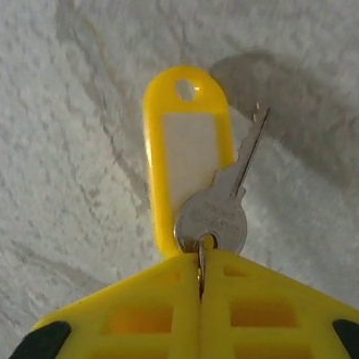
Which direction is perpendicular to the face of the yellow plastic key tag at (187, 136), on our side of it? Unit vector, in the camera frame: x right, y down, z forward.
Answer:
x=0.09, y=0.01, z=-1.00
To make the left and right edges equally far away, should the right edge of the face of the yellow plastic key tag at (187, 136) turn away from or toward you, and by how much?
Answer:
turn it toward me by 6 degrees
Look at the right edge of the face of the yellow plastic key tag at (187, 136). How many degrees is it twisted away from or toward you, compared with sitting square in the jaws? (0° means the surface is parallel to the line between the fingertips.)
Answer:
away by 8 degrees
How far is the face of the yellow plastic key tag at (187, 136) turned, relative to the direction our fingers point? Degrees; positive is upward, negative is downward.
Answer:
33
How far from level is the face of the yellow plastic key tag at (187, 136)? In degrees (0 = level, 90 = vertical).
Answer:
22 degrees
